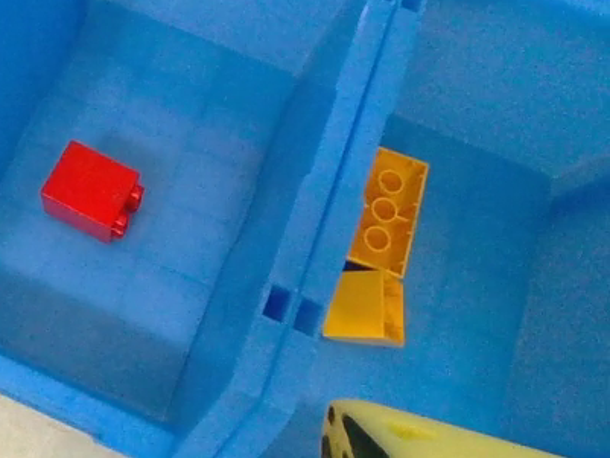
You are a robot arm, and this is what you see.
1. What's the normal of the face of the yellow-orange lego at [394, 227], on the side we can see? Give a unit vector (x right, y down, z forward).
x=0.29, y=-0.29, z=-0.91
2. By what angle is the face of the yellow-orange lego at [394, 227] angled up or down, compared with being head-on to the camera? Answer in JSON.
{"direction": "up", "degrees": 19}
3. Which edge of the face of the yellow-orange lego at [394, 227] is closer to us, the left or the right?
left
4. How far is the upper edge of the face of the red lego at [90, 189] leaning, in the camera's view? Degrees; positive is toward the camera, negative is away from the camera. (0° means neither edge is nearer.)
-16
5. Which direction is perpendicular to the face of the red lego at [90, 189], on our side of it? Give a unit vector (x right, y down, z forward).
x=0.27, y=-0.22, z=-0.94
